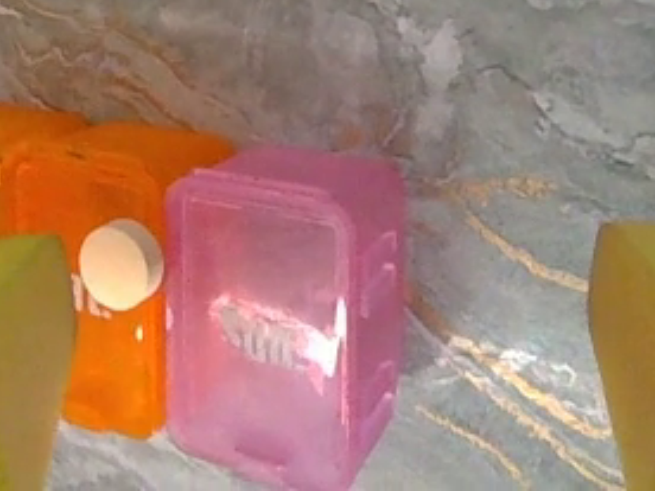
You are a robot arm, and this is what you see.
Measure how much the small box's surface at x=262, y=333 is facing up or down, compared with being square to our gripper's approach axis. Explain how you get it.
Normal (right, down, forward): x=-0.41, y=0.35, z=-0.84
Fingers: x=-0.01, y=-0.70, z=0.71
Result: 22 deg up
